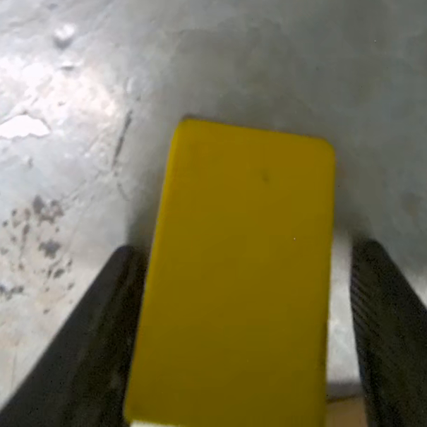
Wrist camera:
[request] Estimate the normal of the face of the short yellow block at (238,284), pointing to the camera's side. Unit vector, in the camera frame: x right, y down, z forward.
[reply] [-0.01, 0.06, -1.00]
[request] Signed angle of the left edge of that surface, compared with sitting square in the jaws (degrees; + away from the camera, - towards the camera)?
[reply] -2
